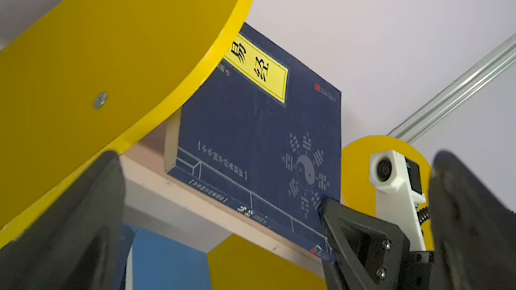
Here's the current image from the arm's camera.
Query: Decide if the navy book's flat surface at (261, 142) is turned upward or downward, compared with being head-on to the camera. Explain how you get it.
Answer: Normal (right, down, forward): x=0.70, y=-0.21, z=-0.68
Result: up
